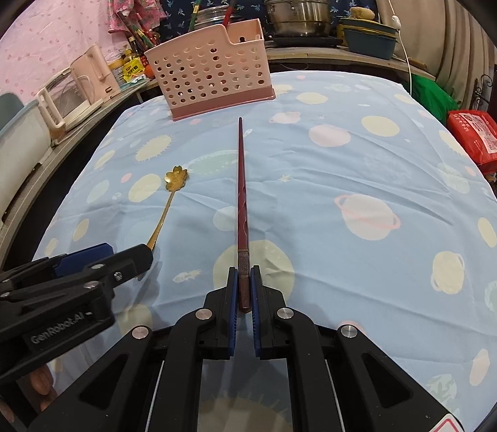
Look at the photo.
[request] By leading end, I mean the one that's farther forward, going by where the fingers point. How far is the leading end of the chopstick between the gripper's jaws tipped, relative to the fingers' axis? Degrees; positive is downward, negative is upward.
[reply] -37
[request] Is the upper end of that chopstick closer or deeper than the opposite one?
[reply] deeper
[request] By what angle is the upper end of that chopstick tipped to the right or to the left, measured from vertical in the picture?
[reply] to the left by 2°
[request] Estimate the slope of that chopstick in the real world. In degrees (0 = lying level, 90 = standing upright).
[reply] 1°
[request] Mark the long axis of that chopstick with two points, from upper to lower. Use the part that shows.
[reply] (240, 117) and (245, 313)
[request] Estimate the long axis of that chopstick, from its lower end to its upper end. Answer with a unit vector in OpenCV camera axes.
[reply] x=-0.04, y=-0.77, z=0.64
